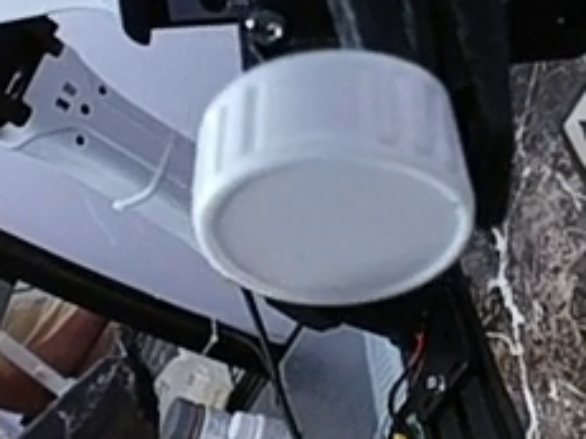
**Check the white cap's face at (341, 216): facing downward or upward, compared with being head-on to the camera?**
Downward.

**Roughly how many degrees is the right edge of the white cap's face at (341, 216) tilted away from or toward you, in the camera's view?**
3 degrees away from me.

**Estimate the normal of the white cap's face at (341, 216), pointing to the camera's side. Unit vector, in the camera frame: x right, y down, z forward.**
[0.00, 0.79, -0.62]

